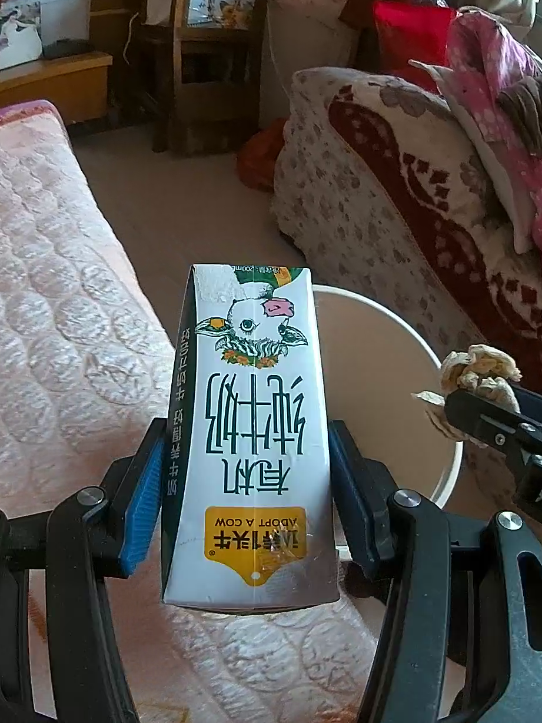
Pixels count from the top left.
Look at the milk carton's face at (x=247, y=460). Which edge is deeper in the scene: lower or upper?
upper
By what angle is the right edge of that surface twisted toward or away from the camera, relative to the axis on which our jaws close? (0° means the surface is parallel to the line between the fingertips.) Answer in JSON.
{"direction": "away", "degrees": 2}
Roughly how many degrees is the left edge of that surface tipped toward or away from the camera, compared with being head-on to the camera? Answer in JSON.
{"direction": "toward", "degrees": 3}
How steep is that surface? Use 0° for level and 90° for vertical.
8°
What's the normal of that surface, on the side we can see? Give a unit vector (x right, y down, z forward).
[0.10, -0.47, -0.88]
